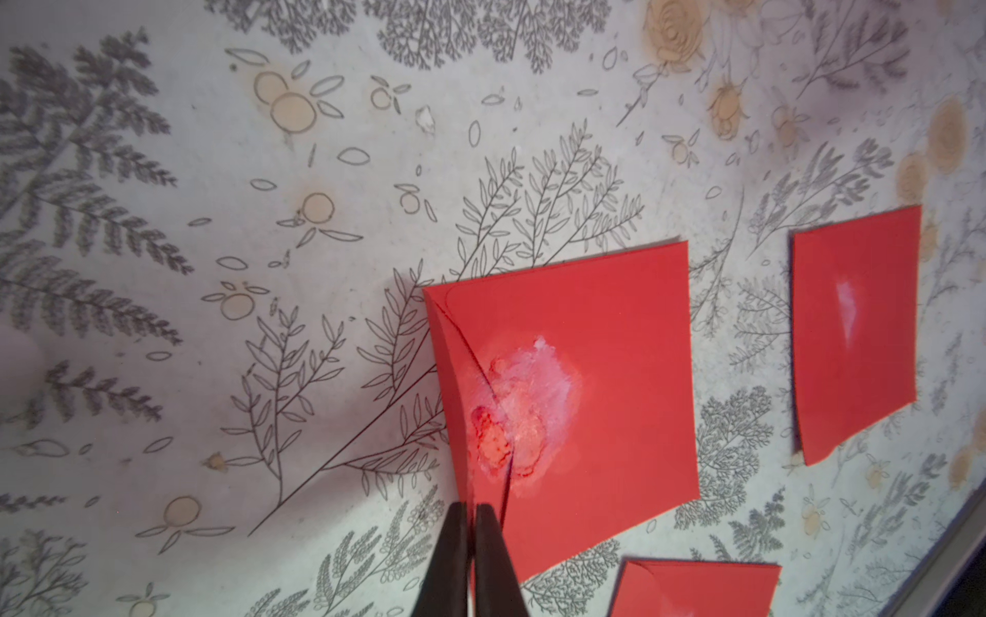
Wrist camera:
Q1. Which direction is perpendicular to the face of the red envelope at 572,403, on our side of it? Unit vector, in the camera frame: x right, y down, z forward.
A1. x=0.39, y=0.09, z=-0.92

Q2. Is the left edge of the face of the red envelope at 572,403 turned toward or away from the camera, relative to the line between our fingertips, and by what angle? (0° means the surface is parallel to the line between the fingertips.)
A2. toward the camera by 21°

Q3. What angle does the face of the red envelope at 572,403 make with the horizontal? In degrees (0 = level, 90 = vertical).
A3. 3°

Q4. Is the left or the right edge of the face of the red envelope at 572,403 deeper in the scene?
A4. the right edge

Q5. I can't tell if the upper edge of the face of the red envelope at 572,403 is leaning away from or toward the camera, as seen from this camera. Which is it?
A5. toward the camera

